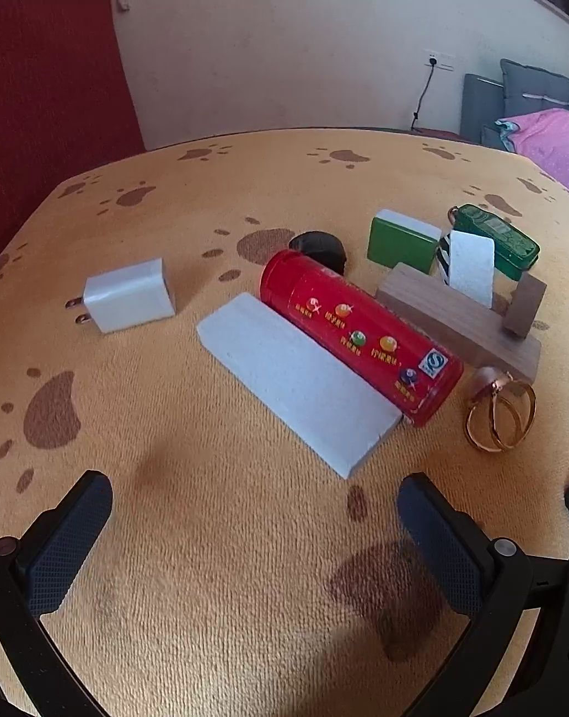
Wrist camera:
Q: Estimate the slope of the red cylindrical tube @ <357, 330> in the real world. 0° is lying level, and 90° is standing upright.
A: 0°
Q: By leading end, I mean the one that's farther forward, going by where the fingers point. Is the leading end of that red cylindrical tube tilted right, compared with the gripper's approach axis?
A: no
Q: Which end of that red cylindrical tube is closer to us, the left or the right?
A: the right end
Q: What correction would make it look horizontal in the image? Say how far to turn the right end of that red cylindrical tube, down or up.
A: turn it 37° up
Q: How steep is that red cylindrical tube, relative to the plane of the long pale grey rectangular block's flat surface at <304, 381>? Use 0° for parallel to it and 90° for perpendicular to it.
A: 1°
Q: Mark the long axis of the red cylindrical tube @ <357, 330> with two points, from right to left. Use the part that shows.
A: <443, 400> and <266, 265>
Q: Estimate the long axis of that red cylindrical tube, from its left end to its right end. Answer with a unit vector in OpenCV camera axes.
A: [0.65, 0.59, -0.48]
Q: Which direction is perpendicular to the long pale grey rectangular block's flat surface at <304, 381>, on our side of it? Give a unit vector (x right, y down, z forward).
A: [-0.08, -0.55, -0.83]
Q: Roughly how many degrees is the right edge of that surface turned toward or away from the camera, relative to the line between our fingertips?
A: 10° toward the camera
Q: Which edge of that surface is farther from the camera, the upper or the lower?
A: the upper edge
